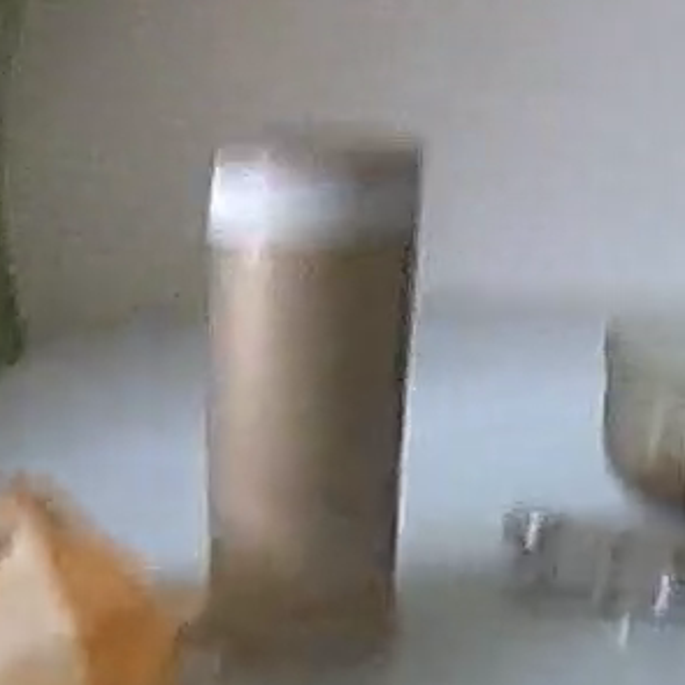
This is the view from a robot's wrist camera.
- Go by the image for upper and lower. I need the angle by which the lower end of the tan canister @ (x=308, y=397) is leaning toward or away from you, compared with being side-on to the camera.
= away by 20°
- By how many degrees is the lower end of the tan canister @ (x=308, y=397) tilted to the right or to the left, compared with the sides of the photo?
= left by 4°
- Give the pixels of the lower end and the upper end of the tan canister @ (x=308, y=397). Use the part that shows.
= (x=293, y=663) and (x=331, y=135)
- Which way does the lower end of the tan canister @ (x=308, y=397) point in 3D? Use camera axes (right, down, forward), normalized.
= [-0.05, 0.96, 0.28]
